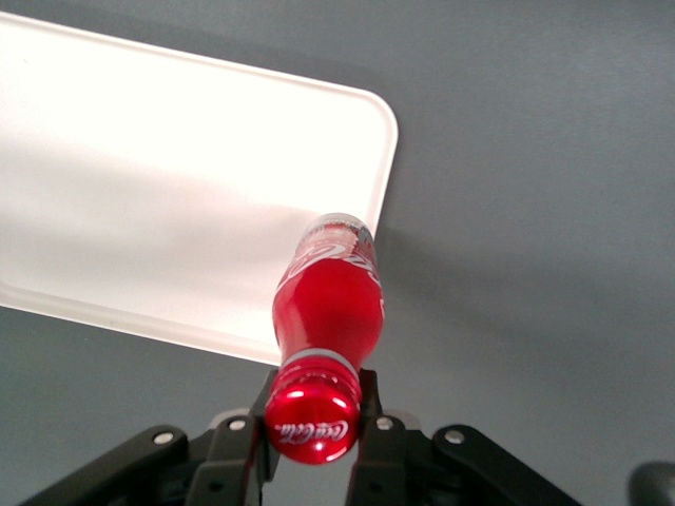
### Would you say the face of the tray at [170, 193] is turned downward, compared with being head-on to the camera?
yes

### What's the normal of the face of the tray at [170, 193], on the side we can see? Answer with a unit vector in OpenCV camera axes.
x=-0.07, y=0.31, z=-0.95

